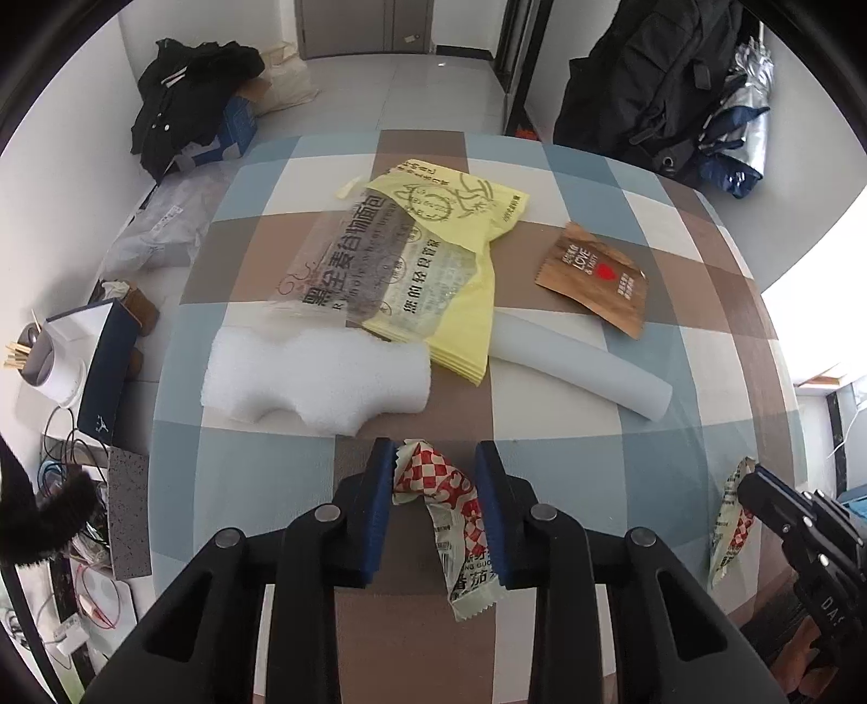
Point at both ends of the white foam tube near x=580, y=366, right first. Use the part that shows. x=668, y=406 and x=489, y=328
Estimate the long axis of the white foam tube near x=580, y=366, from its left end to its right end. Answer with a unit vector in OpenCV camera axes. (0.93, 0.36, -0.10)
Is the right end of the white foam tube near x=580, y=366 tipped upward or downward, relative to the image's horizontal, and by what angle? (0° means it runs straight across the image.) down by 23°
